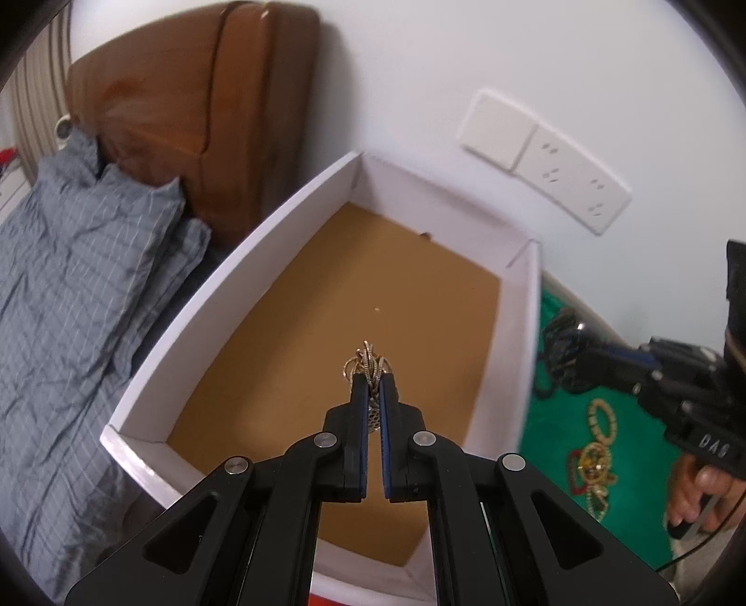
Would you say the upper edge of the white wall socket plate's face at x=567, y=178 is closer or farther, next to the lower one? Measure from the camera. closer
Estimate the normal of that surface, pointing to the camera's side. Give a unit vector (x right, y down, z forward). x=-0.47, y=0.68, z=-0.56
